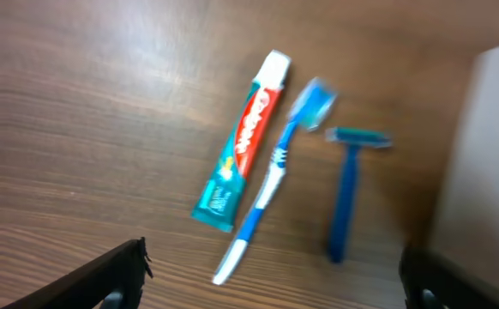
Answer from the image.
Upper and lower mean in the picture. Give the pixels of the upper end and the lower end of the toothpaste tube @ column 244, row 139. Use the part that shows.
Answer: column 279, row 52 and column 209, row 226
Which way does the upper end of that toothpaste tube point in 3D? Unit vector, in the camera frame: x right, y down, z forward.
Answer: (0.37, -0.89, -0.28)
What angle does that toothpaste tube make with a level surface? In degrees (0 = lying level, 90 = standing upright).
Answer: 5°
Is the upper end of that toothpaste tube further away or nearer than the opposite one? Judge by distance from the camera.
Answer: nearer
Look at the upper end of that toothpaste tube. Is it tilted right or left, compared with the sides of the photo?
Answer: right
